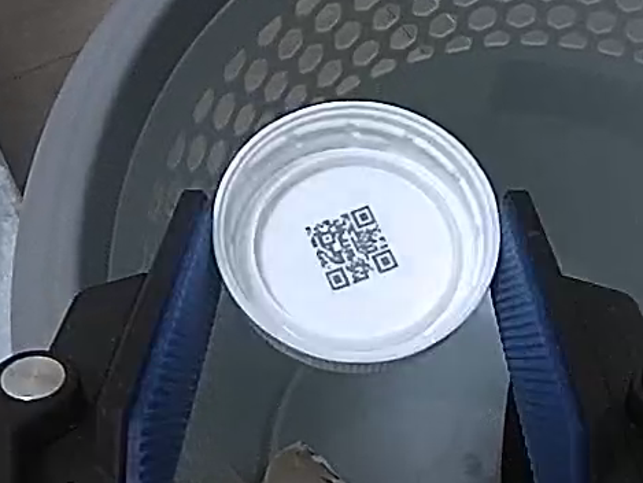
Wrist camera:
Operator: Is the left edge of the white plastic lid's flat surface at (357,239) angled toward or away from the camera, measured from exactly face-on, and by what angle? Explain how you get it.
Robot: Normal (right, down, forward): (0.11, -0.24, -0.96)
Result: 9 deg toward.
